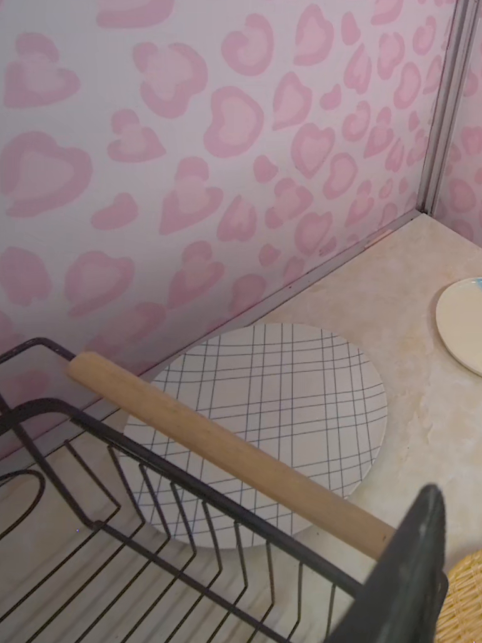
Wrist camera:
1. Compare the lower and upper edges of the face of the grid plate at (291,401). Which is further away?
Upper
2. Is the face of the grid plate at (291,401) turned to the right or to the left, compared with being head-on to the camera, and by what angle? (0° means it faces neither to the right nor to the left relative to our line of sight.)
3 degrees left
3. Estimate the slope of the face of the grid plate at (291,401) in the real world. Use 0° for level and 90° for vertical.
0 degrees
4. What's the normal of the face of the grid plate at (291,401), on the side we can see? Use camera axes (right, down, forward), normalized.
[-0.08, -0.67, -0.74]
